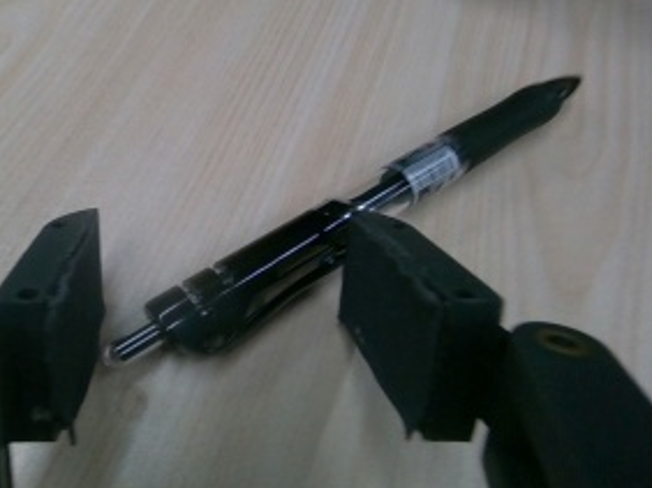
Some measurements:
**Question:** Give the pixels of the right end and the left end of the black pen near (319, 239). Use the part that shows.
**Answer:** (574, 74) and (112, 372)

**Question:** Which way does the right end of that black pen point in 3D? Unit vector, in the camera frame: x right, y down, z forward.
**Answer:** (0.72, -0.49, 0.50)

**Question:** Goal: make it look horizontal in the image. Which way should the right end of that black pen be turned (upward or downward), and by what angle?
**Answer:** turn it down by 33 degrees

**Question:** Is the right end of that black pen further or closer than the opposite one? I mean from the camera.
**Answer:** further

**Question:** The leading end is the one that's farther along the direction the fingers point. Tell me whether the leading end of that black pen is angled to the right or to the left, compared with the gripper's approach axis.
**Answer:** right

